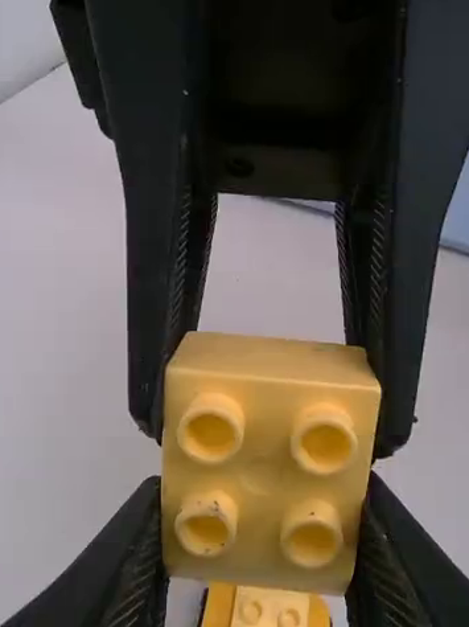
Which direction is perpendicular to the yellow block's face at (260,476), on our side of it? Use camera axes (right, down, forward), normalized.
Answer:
(-0.09, 0.22, -0.97)
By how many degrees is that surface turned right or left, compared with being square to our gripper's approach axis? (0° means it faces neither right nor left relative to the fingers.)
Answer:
2° left
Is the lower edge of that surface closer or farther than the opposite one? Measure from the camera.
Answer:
farther
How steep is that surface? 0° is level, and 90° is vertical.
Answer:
60°
